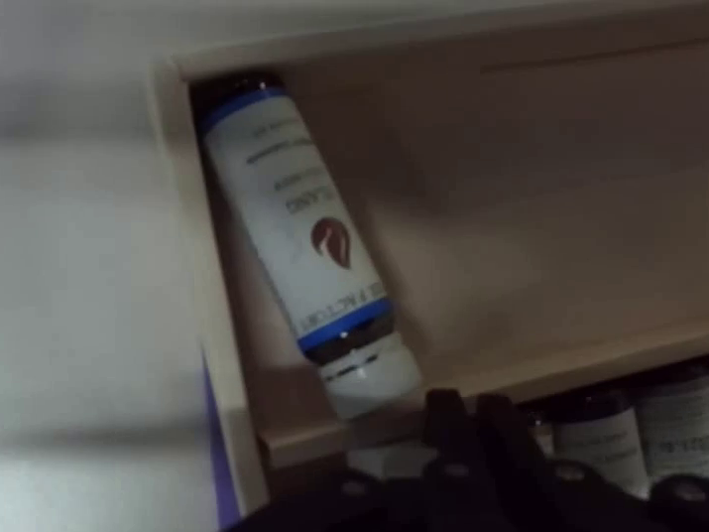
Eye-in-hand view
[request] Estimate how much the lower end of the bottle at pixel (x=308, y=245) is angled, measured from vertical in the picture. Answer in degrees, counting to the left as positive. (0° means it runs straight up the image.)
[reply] -24
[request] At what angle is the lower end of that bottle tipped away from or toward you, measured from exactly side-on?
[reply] Toward me by 3 degrees
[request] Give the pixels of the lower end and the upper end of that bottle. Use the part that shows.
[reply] (x=380, y=406) and (x=229, y=70)
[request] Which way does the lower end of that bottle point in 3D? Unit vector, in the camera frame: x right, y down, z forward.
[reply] (0.41, 0.91, 0.00)
